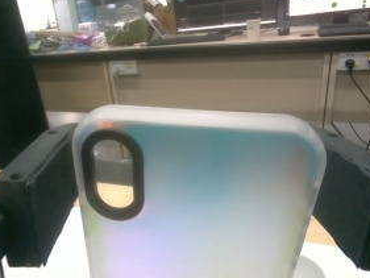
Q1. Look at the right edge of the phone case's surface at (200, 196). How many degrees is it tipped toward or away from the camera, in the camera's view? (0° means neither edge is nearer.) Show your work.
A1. Normal (right, down, forward): [0.02, 0.43, -0.90]
Result: 4 deg away

